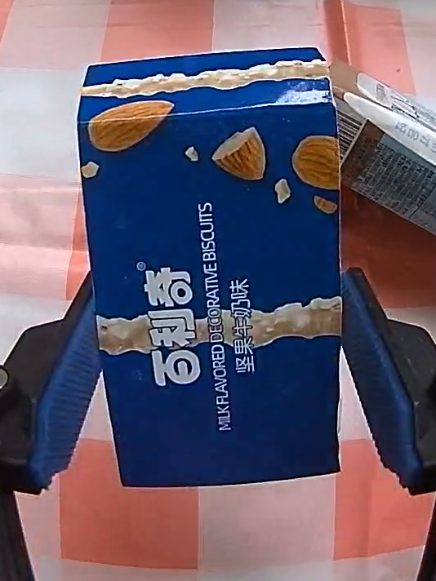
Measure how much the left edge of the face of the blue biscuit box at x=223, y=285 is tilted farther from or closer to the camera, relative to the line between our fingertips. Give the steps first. Normal (right, down, forward): (0.00, 0.30, -0.95)
Line between the fingertips: (1.00, 0.00, 0.00)
Result: 0 deg
